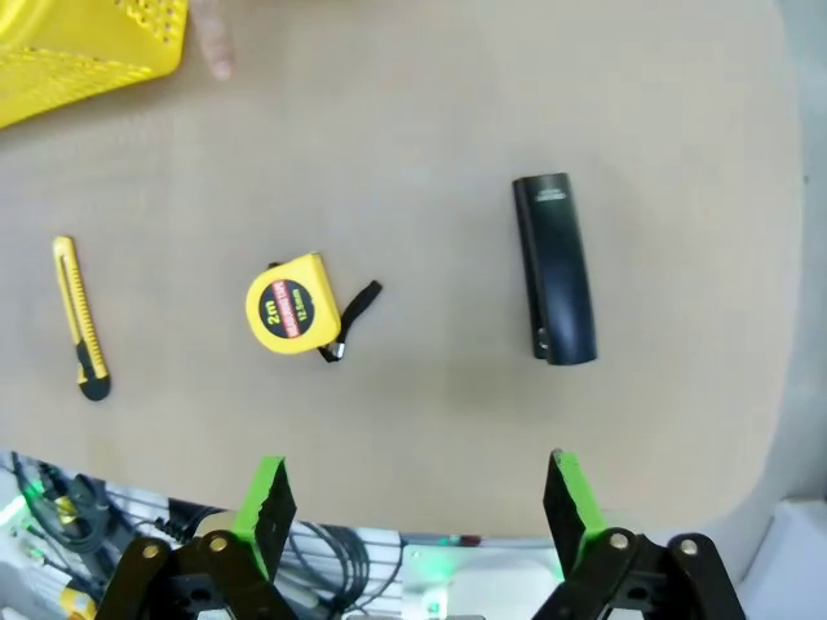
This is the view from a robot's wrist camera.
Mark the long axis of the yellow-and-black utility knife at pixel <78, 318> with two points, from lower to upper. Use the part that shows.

<102, 398> and <61, 236>

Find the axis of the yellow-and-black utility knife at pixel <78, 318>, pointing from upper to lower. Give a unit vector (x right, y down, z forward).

[0.25, 0.96, 0.11]

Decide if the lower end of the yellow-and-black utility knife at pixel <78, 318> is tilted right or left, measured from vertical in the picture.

right

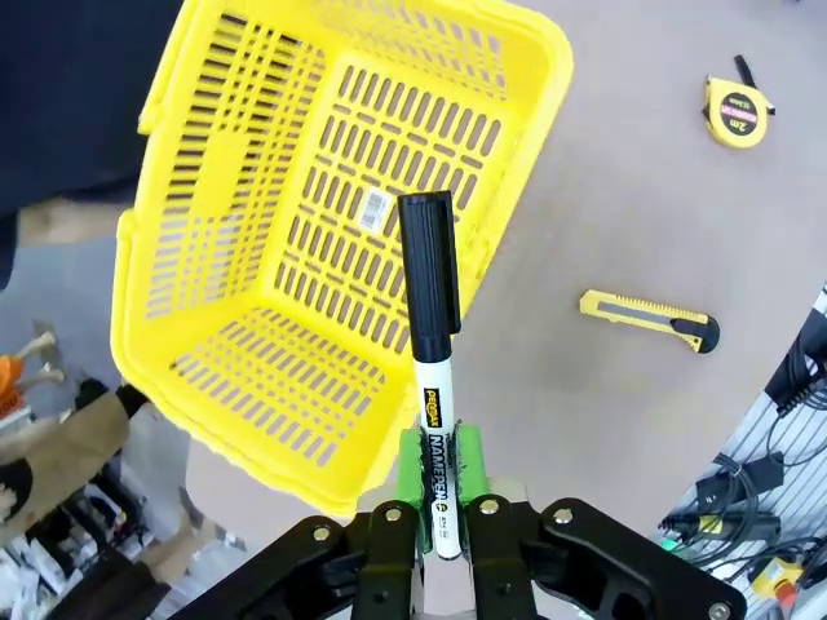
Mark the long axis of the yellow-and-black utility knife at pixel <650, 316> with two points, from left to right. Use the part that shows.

<580, 299> and <720, 335>

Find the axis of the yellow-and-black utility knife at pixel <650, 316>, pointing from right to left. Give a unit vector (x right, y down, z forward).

[-0.94, -0.23, 0.26]

